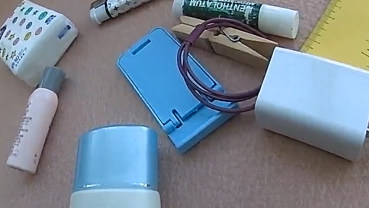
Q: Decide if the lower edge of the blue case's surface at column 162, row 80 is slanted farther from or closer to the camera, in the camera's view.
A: Closer
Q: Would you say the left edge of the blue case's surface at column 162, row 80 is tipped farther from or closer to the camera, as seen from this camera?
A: Farther
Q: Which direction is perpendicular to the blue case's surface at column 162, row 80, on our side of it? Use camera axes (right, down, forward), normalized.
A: [-0.34, -0.43, -0.84]
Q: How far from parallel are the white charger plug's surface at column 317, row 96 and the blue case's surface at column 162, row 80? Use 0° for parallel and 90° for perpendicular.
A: 2 degrees
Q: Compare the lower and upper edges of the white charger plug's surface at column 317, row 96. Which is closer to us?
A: Lower
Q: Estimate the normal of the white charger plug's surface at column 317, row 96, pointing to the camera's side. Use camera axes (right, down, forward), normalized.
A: [-0.36, -0.43, -0.83]
